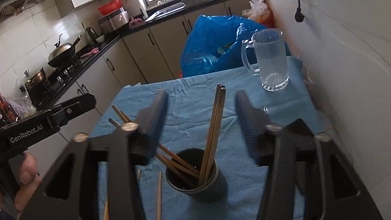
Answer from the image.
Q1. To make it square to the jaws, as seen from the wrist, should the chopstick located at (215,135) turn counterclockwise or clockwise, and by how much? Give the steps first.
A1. Ends: upper (223,86); lower (205,182)
Axis, lower to upper (right, down, forward): (0.11, -0.92, -0.39)
Fingers: (0.03, -0.58, 0.82)
Result: turn it counterclockwise by 7°

